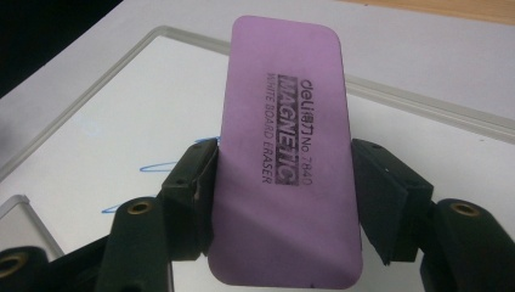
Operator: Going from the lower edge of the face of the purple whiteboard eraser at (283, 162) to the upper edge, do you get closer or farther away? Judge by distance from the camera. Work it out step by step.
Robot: Normal (right, down, forward): [0.06, -0.32, -0.94]
Result: Farther away
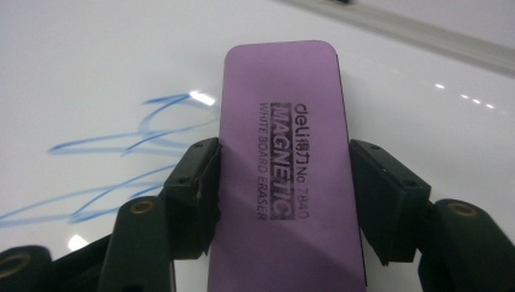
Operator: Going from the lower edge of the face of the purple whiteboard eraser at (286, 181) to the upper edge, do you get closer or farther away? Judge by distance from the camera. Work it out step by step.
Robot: Normal (right, down, forward): [-0.09, -0.30, -0.95]
Result: Farther away
